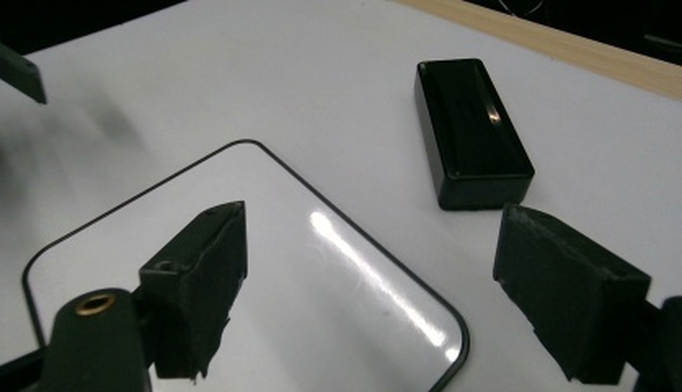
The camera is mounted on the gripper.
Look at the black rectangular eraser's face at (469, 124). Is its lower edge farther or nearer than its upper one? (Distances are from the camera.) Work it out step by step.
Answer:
Normal (right, down, forward): (-0.10, -0.63, -0.77)
Result: Nearer.
